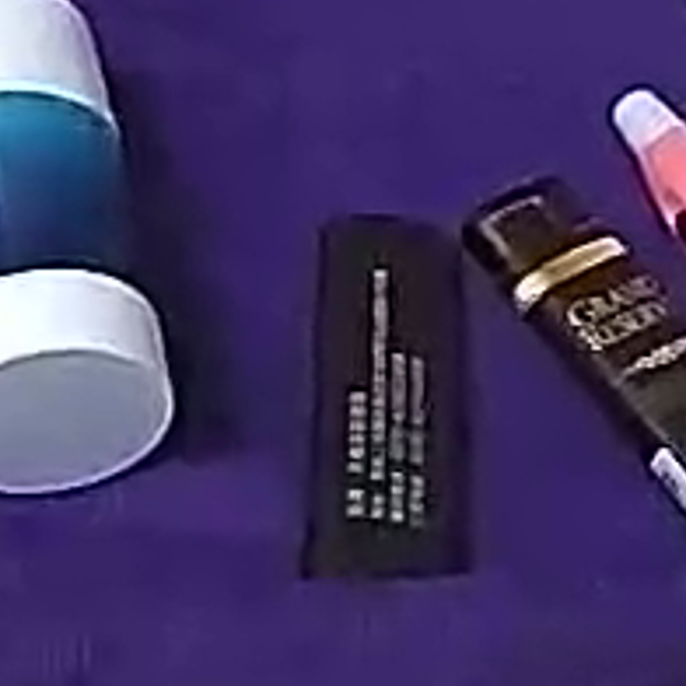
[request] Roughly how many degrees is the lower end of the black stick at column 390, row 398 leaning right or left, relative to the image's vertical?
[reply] right by 1 degree
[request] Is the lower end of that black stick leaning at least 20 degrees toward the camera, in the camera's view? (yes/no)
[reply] yes
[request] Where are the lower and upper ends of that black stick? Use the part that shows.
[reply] column 390, row 579 and column 387, row 218
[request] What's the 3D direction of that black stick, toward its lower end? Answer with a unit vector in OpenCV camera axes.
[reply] x=-0.01, y=0.77, z=-0.64
